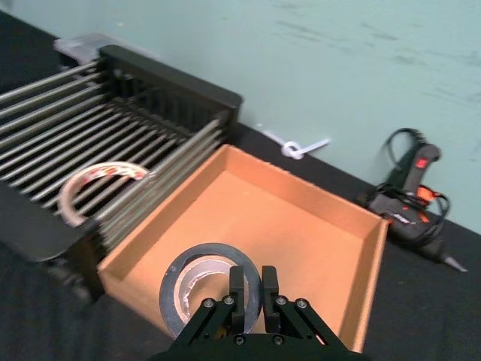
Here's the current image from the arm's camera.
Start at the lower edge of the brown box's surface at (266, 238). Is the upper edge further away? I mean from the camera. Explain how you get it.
Normal (right, down, forward): (0.15, -0.71, -0.69)
Result: Yes
